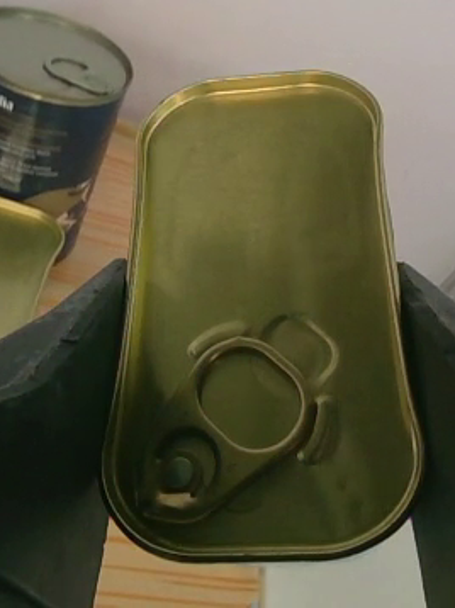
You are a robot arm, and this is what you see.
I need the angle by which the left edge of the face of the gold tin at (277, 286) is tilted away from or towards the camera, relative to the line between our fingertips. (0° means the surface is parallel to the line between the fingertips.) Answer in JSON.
{"direction": "away", "degrees": 7}

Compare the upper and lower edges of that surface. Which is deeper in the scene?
The upper edge

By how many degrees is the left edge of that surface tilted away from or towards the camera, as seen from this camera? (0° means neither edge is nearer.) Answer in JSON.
{"direction": "away", "degrees": 6}

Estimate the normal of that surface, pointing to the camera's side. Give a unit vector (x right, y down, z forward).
[-0.16, -0.40, -0.90]

